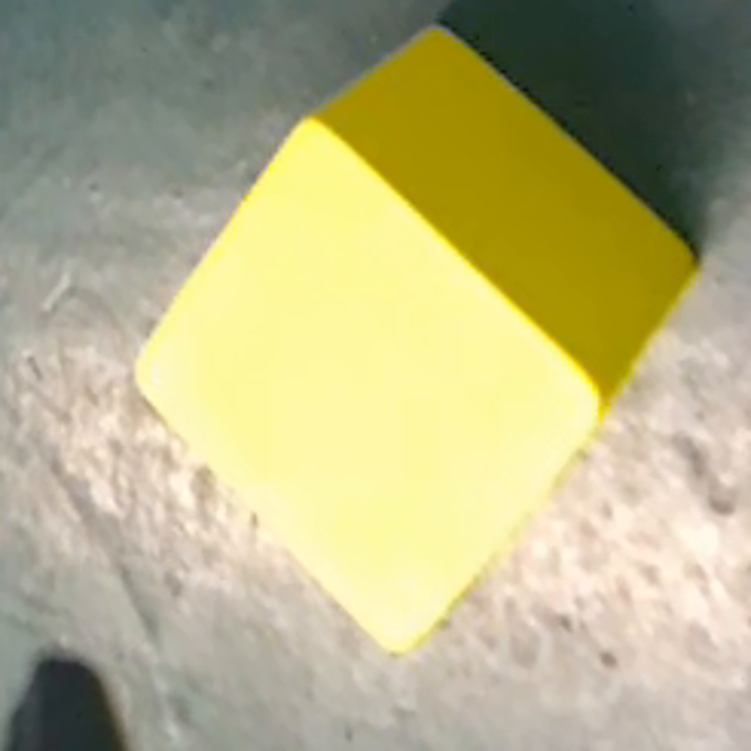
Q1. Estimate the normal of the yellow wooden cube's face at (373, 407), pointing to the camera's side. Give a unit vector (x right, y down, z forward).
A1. [-0.35, 0.34, -0.87]

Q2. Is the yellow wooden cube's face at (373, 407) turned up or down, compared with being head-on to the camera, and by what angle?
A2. 22 degrees down.

